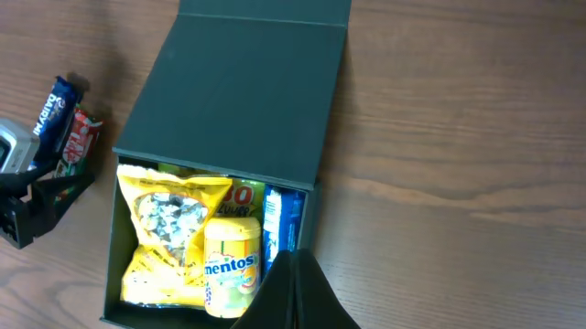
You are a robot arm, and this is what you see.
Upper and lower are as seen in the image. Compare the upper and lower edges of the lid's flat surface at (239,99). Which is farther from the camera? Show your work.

Normal (right, down, forward): x=-0.12, y=-0.38, z=-0.92
Result: the upper edge

